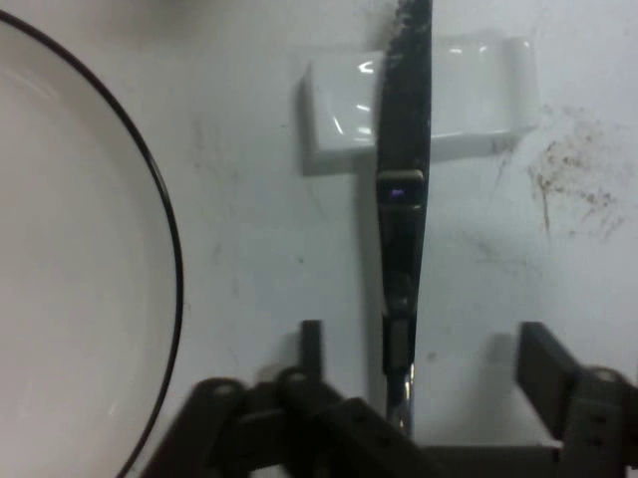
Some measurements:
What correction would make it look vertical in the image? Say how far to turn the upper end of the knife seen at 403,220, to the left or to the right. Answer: Turn it left by 2 degrees
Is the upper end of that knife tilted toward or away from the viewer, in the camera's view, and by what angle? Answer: Toward by 8 degrees
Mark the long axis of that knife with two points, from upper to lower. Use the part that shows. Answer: 411,0 and 395,434
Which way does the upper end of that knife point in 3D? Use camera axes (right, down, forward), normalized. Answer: [0.01, -0.99, -0.15]
